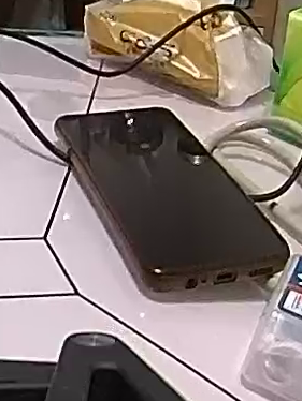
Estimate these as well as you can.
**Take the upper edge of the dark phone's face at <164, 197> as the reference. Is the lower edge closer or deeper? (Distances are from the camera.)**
closer

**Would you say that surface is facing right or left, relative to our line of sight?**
right

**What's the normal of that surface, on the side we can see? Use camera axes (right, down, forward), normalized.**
x=0.13, y=-0.88, z=-0.46

